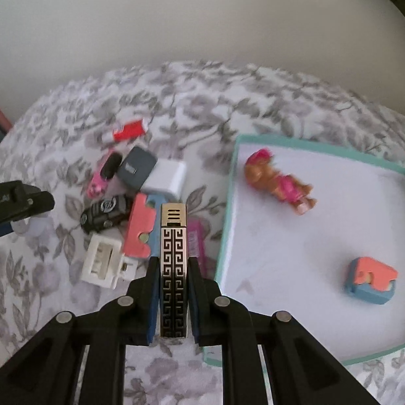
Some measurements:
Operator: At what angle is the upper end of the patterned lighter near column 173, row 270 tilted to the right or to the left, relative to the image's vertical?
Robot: right by 1 degree
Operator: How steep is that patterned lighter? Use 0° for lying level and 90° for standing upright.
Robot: 7 degrees
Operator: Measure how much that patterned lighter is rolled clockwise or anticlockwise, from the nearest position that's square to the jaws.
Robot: clockwise by 1 degree
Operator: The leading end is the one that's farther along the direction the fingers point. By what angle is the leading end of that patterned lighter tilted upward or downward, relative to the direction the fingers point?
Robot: up by 55 degrees
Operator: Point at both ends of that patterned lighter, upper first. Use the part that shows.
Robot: column 174, row 202 and column 172, row 338
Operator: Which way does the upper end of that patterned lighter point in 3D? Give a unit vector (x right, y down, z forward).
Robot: x=-0.04, y=-0.93, z=0.37
